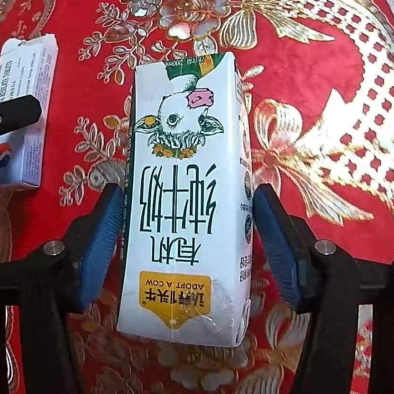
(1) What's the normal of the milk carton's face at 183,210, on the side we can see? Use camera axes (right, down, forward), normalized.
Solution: [-0.21, -0.16, -0.97]
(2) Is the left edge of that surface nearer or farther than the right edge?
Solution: farther
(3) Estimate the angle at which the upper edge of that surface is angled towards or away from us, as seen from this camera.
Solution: away from us by 7 deg
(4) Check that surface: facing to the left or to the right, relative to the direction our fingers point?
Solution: to the left
